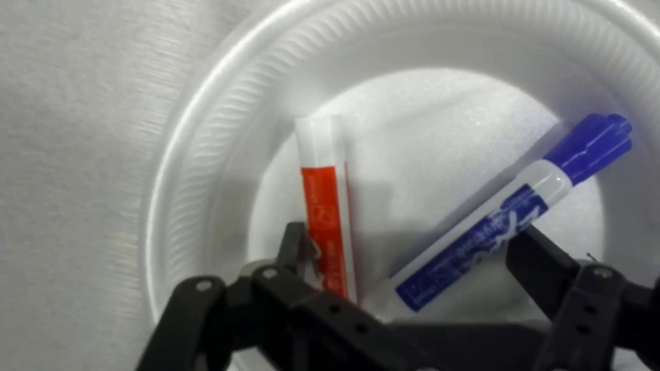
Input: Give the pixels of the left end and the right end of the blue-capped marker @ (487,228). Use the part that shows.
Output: (373,320) and (624,117)
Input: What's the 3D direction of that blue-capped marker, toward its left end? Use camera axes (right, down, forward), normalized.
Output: x=-0.70, y=0.67, z=0.25
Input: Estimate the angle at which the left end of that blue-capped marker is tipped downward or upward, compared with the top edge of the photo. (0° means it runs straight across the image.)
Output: downward by 39°
